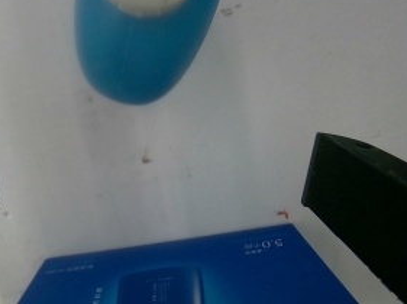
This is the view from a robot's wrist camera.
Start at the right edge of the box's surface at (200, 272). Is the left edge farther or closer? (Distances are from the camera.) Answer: farther
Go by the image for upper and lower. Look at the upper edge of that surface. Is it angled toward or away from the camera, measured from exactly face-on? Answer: away
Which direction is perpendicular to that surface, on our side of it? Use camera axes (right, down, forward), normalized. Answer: [-0.14, -0.94, -0.29]
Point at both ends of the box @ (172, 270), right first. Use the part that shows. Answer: (340, 256) and (22, 281)
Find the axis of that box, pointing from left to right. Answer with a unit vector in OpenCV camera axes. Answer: [0.99, -0.16, 0.04]
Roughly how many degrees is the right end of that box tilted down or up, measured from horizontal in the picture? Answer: 4° up
